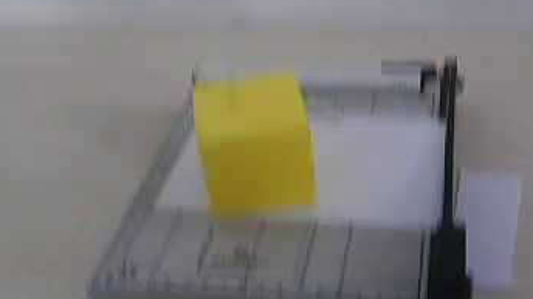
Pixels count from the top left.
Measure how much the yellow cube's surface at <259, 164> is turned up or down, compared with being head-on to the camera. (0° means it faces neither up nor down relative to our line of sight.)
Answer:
39 degrees down
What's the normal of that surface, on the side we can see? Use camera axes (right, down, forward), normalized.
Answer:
x=0.14, y=0.61, z=-0.78
